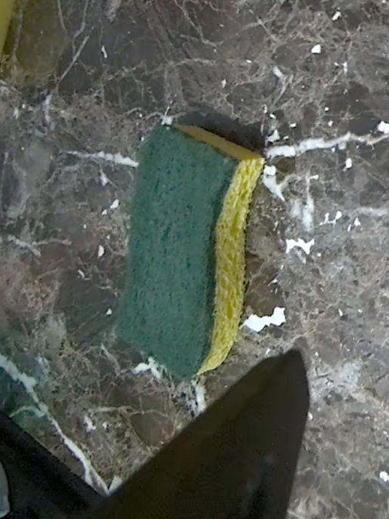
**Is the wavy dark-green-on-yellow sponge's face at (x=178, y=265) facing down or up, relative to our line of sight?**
down

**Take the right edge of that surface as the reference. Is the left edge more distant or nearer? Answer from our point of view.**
more distant

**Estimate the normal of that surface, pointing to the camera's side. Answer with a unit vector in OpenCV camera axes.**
(-0.80, 0.14, -0.58)

